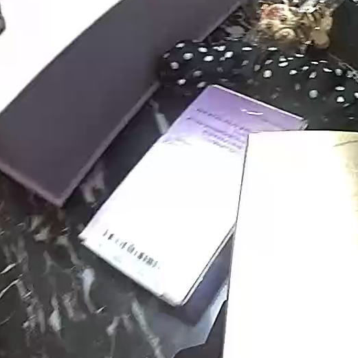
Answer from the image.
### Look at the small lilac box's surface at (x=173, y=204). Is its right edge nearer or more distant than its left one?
Nearer

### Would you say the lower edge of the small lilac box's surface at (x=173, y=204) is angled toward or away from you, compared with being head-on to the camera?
Toward me

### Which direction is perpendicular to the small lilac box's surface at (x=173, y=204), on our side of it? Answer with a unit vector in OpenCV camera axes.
(-0.21, -0.55, -0.81)

